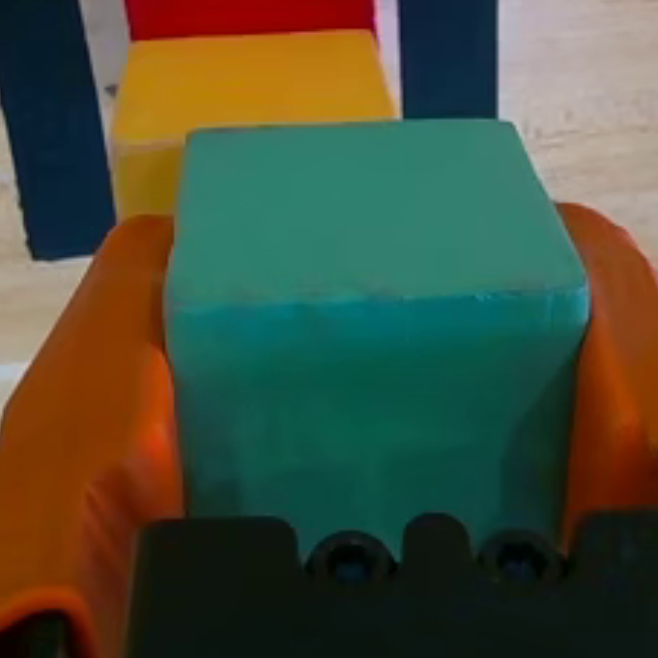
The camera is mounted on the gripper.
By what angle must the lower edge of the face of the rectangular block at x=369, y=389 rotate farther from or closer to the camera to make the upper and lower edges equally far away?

Turn it closer to the camera by 36°.

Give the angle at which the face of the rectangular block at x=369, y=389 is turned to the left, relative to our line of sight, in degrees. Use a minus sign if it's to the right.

-7

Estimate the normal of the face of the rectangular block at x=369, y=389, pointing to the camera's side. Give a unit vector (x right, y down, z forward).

x=0.07, y=0.54, z=-0.84

